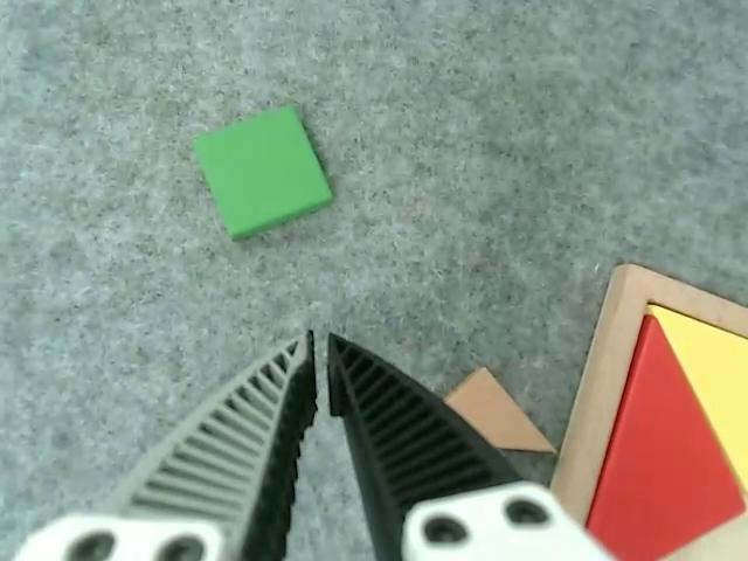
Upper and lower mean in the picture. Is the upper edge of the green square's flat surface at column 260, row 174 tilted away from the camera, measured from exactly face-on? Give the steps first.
Normal (right, down, forward): [0.12, -0.12, -0.99]
Result: yes
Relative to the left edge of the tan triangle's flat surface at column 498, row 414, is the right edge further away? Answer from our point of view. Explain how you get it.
Normal (right, down, forward): [0.12, -0.01, -0.99]
Result: yes
